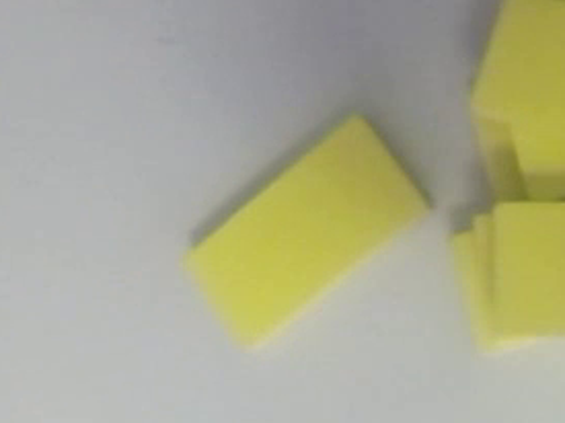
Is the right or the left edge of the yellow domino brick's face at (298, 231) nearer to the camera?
The right edge.
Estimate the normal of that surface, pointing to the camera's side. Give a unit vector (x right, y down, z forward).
(-0.33, -0.05, -0.94)
